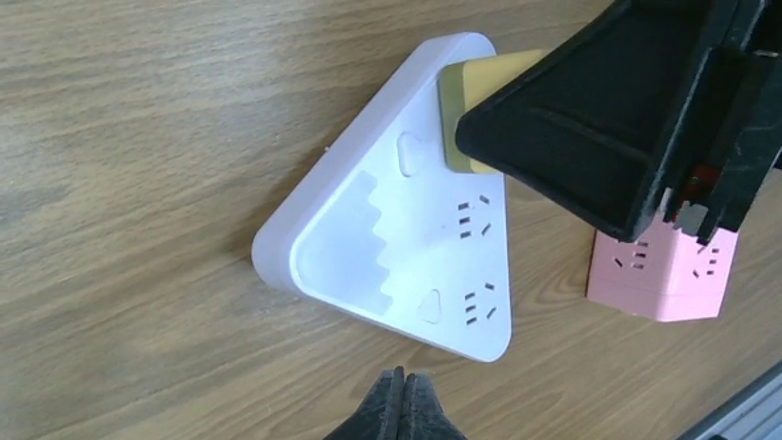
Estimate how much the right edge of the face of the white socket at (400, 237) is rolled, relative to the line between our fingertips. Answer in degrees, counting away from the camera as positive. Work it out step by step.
Normal (right, down, forward): x=0.59, y=0.07, z=-0.80
Line between the fingertips: x=1.00, y=-0.01, z=-0.07
Result: 40
